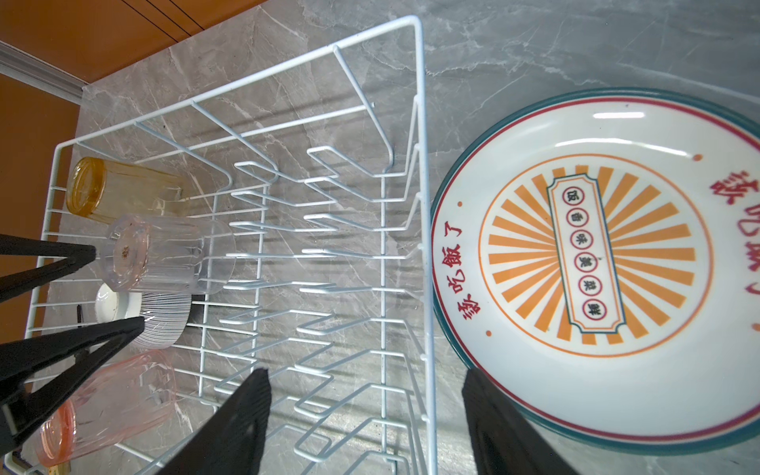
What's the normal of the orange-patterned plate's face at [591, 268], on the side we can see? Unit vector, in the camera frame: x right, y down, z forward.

[-0.35, -0.11, -0.93]

